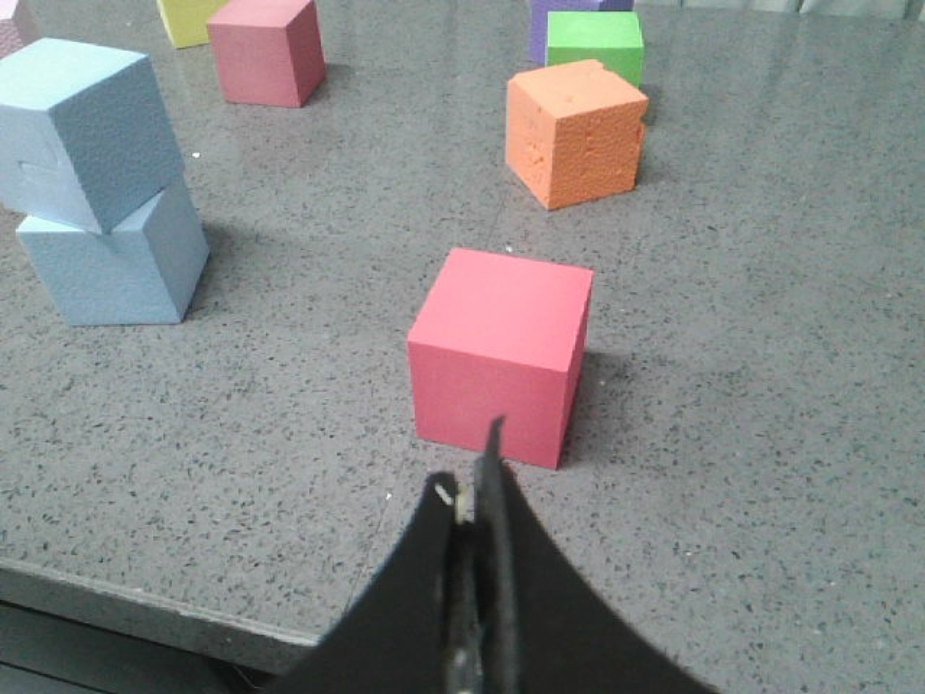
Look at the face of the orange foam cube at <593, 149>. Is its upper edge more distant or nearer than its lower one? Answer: nearer
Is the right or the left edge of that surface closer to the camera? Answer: left
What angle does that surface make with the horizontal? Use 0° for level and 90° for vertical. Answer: 90 degrees
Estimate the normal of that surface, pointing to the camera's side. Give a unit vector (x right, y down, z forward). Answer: [0.34, 0.66, -0.67]
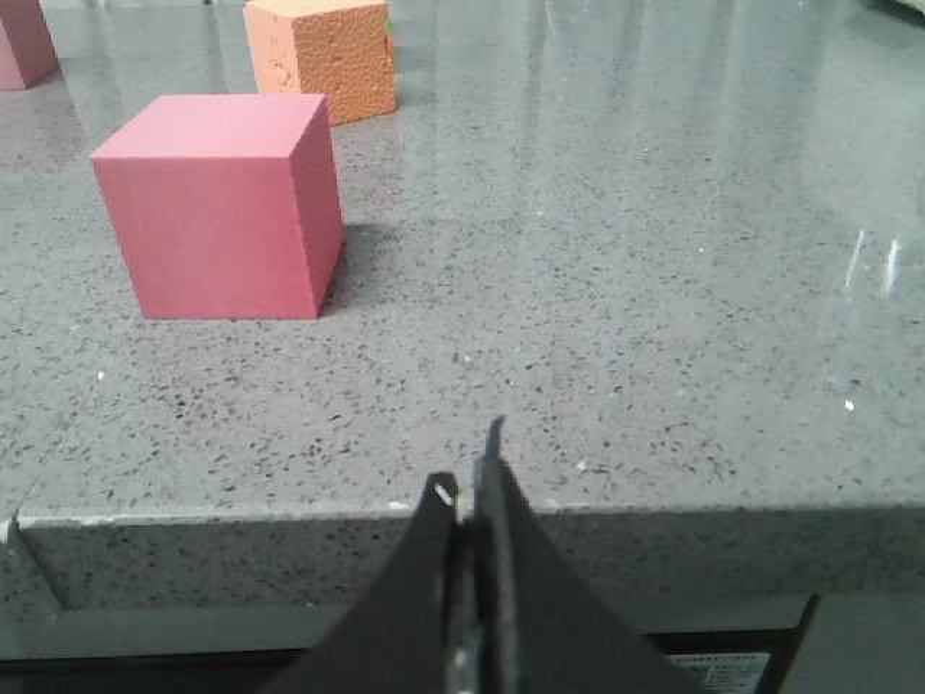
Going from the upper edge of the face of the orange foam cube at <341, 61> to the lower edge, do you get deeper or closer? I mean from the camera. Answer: deeper
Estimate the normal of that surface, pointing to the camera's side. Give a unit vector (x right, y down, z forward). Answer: [0.59, 0.47, -0.66]
